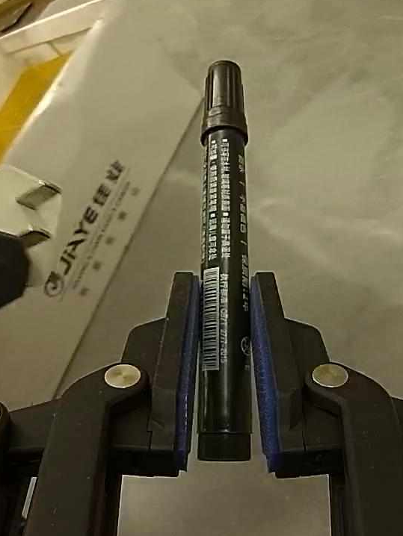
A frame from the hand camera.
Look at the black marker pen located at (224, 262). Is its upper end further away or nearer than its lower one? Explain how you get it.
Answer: Ends: upper (225, 60); lower (222, 461)
Axis, lower to upper (right, down, forward): (0.03, -0.92, 0.39)
Result: further away
